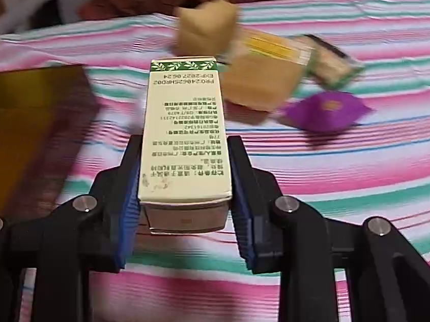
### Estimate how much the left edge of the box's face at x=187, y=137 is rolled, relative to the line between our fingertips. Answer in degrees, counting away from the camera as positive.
2

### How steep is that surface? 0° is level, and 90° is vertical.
10°.

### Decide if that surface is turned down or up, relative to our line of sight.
Up.

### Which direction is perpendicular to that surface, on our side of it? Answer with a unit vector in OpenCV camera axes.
(0.05, -0.56, -0.83)

